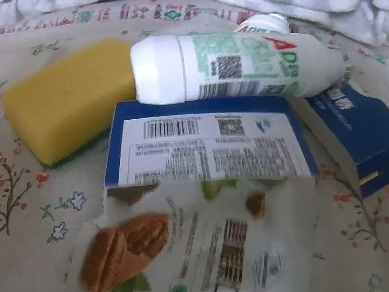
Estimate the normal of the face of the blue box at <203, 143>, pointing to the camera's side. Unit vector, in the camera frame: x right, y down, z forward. (0.02, -0.62, -0.79)
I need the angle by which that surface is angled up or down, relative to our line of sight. 39 degrees up
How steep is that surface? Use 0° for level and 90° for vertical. 2 degrees
